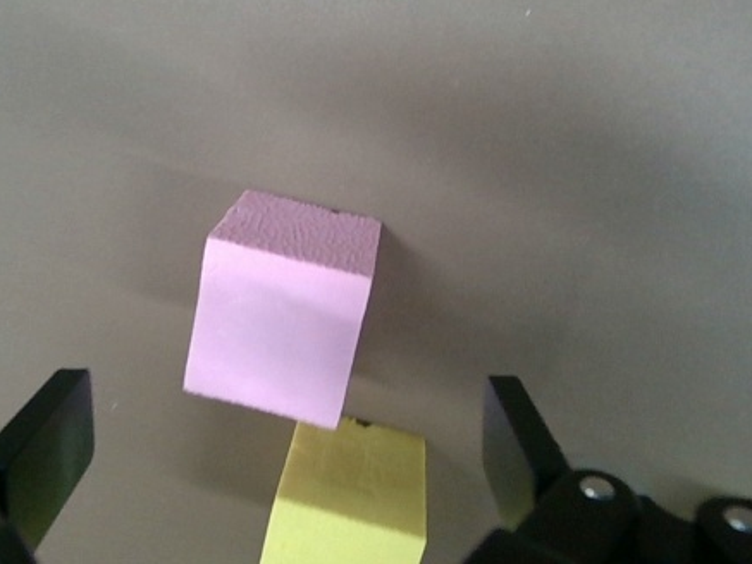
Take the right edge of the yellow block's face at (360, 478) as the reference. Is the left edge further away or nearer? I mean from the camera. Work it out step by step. Normal (right, down, forward): [0.25, -0.88, -0.40]
Result: nearer
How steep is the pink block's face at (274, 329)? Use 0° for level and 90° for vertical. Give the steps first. Normal (right, down, forward): [-0.06, 0.39, -0.92]
Up: [-0.05, 0.40, -0.92]
Result: 1 degree
